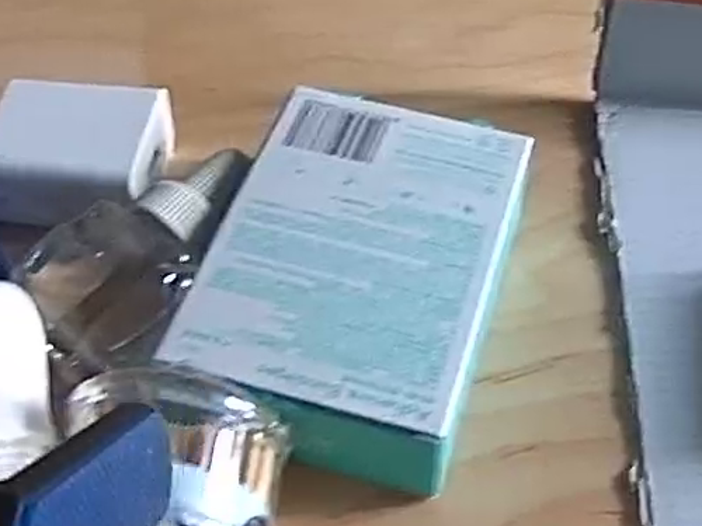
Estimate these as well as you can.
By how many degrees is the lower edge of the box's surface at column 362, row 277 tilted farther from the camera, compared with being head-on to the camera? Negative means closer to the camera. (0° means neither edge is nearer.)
-38
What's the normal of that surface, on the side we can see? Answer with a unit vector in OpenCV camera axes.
(-0.01, -0.63, -0.78)
